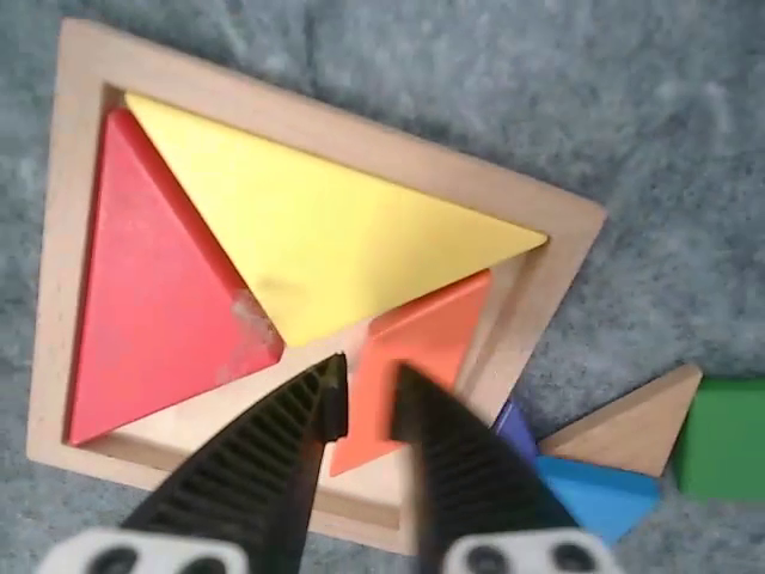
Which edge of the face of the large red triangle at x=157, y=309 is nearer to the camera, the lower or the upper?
the upper edge

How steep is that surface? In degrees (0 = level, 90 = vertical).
3 deg

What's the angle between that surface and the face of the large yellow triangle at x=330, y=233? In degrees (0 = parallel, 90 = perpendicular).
3 deg

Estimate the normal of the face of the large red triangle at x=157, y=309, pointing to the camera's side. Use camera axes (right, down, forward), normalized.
[-0.07, 0.43, -0.90]

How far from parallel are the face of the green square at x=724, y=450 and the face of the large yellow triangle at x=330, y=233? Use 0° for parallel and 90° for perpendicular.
6 deg

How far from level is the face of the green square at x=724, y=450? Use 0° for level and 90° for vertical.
6 deg

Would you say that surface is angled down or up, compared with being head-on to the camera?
down

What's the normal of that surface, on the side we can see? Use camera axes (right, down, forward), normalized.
[-0.06, 0.36, -0.93]

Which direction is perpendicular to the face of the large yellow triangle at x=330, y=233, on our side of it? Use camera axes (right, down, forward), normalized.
[-0.01, 0.44, -0.90]

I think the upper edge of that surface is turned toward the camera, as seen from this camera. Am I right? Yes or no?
yes

